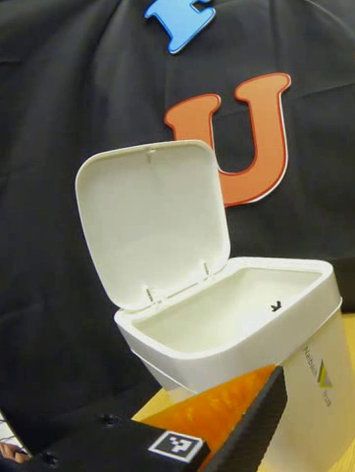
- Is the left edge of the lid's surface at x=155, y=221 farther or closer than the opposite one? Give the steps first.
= Normal (right, down, forward): x=0.54, y=0.04, z=-0.84
Result: closer
